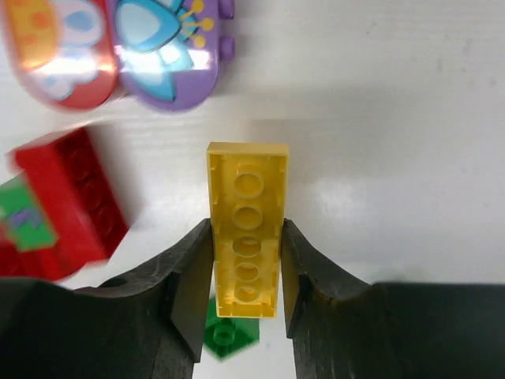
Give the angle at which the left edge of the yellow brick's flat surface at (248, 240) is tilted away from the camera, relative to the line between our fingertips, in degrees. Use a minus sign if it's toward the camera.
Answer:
1
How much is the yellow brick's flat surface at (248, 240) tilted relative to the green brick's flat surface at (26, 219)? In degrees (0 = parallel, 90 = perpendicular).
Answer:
5 deg
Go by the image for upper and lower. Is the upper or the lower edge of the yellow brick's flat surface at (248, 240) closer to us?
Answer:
the upper edge
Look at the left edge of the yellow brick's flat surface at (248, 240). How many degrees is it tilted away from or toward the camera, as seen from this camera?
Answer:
4 deg away from the camera
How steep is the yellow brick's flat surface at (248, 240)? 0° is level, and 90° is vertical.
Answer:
5 deg
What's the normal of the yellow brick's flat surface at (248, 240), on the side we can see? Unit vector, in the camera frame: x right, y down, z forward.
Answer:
x=-0.04, y=0.49, z=-0.87
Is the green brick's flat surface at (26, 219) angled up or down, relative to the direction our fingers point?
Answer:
up
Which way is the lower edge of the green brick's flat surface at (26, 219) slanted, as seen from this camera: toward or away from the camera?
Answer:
away from the camera
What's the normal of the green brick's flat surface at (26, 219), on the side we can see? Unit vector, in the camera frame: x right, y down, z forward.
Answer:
x=-0.02, y=0.41, z=-0.91
